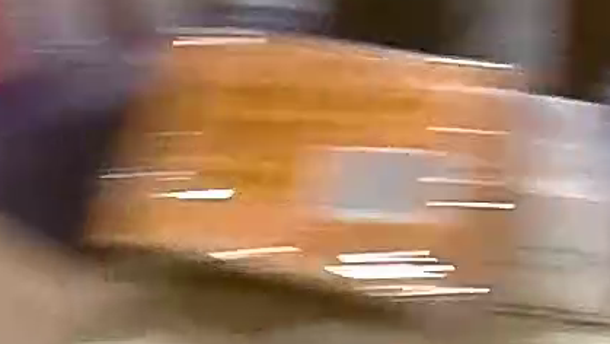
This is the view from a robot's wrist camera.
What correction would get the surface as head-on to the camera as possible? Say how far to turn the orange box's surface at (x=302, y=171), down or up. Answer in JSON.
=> {"turn": "down", "degrees": 28}
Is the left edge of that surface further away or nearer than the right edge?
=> Further away.
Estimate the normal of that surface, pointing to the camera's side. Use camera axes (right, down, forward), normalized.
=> [-0.30, -0.45, -0.84]
